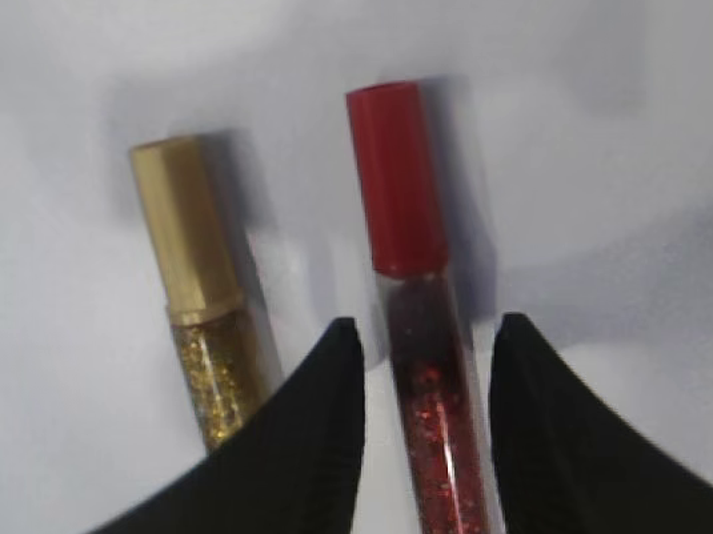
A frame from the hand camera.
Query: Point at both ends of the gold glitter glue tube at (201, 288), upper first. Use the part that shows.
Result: (168, 139) and (235, 442)
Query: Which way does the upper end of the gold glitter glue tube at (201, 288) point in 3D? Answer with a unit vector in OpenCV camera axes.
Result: [-0.17, -0.95, -0.28]
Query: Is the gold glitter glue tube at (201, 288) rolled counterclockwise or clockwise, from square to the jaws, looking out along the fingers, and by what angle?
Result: 8 degrees counterclockwise.
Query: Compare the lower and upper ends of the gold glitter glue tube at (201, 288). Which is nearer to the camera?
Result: The upper end.
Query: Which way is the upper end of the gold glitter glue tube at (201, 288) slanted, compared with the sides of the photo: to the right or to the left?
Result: To the left.
